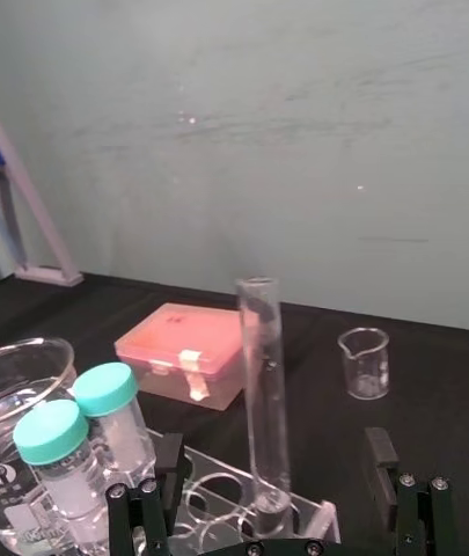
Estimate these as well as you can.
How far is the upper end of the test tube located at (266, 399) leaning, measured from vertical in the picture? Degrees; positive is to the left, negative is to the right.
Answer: 4
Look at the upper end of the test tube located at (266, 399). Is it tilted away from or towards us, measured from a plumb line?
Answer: Away.
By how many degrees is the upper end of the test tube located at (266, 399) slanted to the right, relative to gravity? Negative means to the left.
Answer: 8
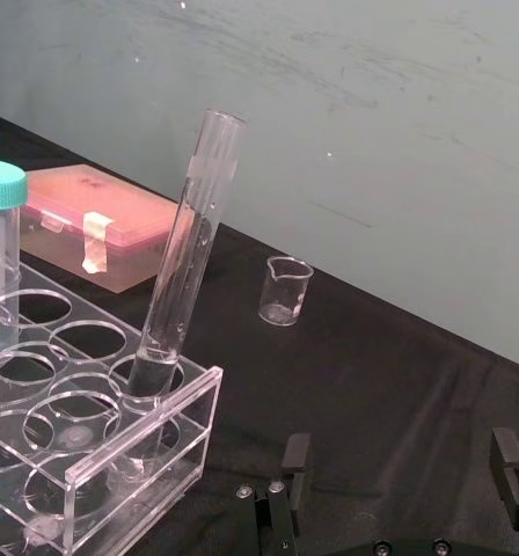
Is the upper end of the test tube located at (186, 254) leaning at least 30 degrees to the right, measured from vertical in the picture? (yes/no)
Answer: No.
